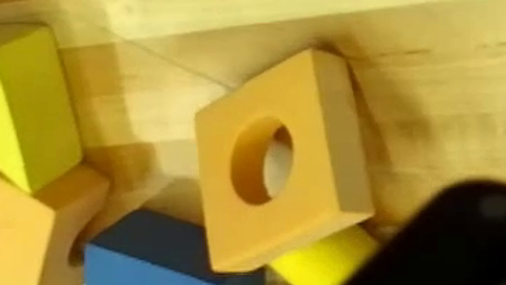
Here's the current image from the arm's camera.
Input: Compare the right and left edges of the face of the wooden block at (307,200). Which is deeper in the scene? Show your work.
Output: Normal (right, down, forward): [-0.75, -0.13, -0.65]
Result: Left.
